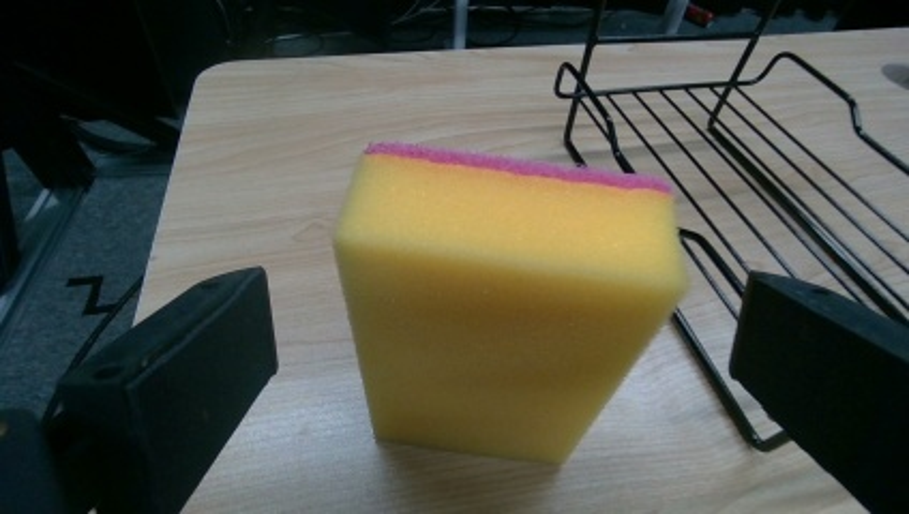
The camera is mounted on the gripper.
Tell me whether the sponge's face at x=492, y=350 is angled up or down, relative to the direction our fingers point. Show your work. Normal (right, down, forward): x=-0.13, y=0.75, z=-0.65
Fingers: x=0.00, y=-0.30, z=0.95
Result: Down
